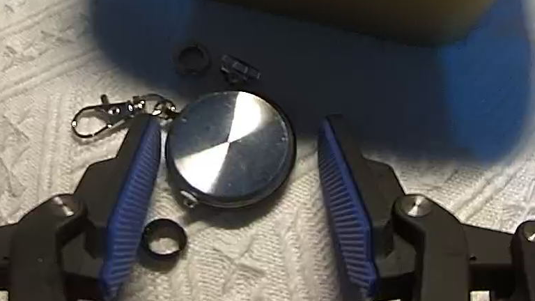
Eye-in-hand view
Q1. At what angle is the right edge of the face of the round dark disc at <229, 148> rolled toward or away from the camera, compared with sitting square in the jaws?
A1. toward by 3 deg

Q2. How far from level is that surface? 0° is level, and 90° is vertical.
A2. 2 deg

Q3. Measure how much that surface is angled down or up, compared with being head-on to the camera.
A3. up by 19 deg

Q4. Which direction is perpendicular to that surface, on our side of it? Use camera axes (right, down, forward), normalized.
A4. [0.01, -0.32, -0.95]

